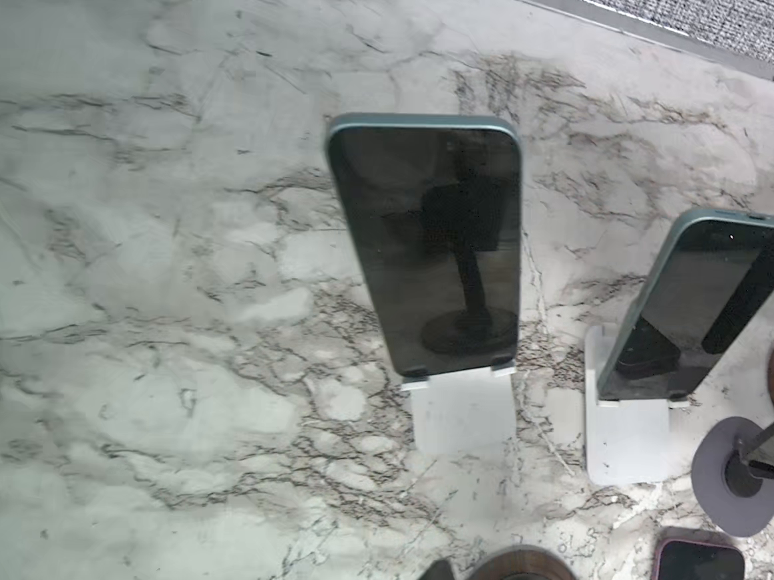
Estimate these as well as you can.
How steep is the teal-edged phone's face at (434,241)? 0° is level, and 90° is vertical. 62 degrees.
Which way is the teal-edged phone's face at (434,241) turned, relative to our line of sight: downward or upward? Downward.
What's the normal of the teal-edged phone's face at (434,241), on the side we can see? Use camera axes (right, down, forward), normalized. x=-0.01, y=0.71, z=-0.70
